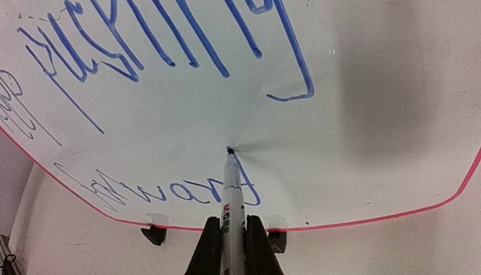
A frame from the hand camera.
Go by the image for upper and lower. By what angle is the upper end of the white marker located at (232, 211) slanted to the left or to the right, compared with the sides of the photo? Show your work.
Ends: upper (231, 148); lower (234, 274)
Result: left by 1 deg
